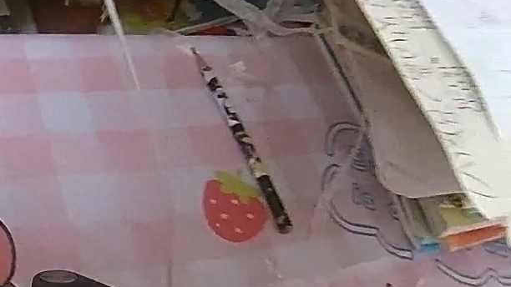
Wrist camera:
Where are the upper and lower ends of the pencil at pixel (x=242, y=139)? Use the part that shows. (x=192, y=49) and (x=287, y=232)
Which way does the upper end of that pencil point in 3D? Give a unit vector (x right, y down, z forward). [-0.45, -0.77, 0.45]
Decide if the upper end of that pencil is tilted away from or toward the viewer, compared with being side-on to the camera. away from the viewer
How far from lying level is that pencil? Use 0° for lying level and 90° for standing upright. 1°
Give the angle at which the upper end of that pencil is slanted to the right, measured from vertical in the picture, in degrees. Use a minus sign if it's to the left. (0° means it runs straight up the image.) -27
